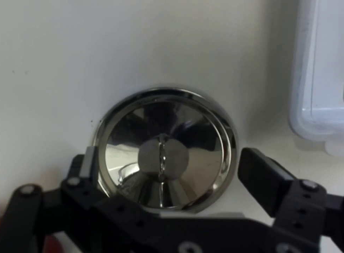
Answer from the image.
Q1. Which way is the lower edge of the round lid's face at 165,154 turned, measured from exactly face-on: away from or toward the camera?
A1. Away.

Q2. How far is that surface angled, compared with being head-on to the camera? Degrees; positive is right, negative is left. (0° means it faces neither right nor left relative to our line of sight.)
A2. 5

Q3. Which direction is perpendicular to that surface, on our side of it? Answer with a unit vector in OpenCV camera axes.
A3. (0.11, 0.27, -0.96)

